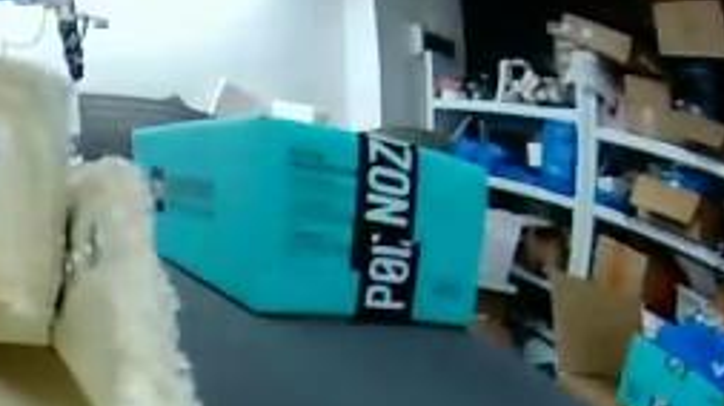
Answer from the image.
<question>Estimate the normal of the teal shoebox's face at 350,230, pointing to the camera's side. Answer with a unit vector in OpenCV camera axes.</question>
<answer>(0.57, 0.11, -0.81)</answer>
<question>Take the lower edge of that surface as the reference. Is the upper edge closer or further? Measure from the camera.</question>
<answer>closer</answer>
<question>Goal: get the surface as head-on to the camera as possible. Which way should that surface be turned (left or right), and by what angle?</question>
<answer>turn it 34° left</answer>
